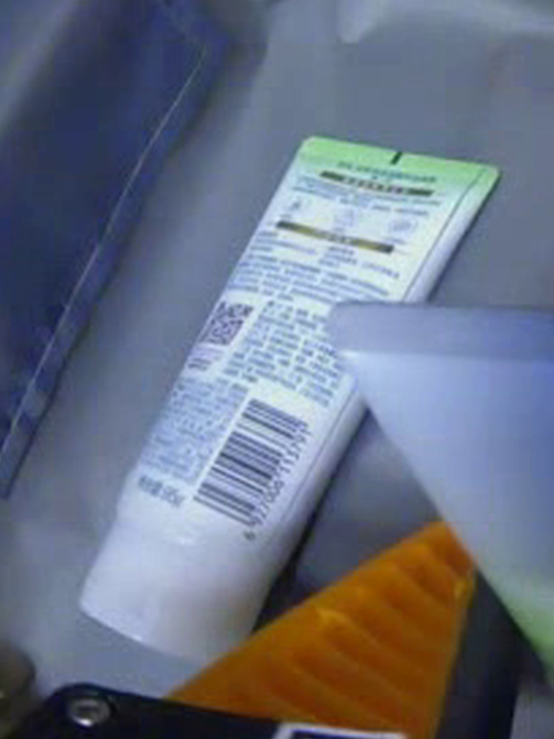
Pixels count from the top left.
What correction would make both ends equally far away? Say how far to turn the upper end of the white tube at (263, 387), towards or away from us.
turn it towards us by 14°
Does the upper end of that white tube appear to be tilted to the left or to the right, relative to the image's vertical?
to the right
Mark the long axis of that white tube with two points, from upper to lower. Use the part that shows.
(389, 124) and (157, 650)
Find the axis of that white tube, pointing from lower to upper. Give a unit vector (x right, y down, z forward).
x=0.37, y=-0.90, z=0.23
